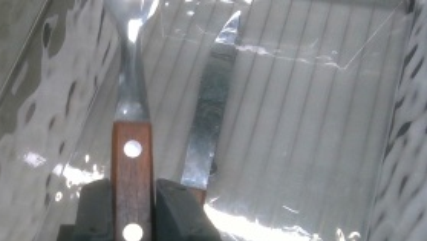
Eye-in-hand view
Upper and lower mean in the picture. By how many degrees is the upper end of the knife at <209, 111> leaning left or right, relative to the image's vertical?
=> right by 13°
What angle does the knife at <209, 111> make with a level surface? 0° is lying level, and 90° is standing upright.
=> 1°
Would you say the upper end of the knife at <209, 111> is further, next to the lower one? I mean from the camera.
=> yes
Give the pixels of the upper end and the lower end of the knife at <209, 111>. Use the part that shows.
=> <232, 10> and <189, 199>
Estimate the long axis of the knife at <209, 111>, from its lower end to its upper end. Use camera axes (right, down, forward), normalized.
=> (0.16, -0.86, 0.48)
